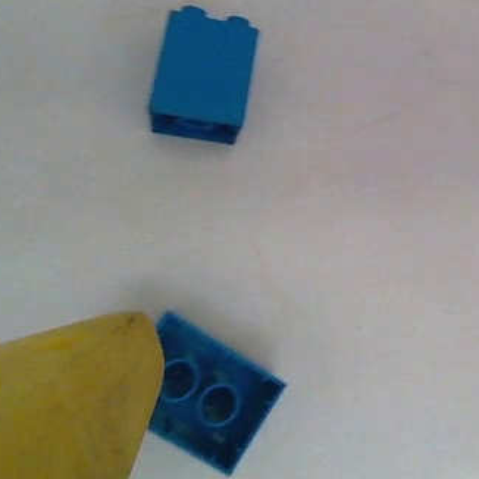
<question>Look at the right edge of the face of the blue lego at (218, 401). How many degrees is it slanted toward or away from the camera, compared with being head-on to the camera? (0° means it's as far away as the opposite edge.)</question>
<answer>4 deg away from the camera</answer>
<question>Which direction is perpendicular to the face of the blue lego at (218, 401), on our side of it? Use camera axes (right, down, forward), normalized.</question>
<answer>[0.09, -0.10, -0.99]</answer>
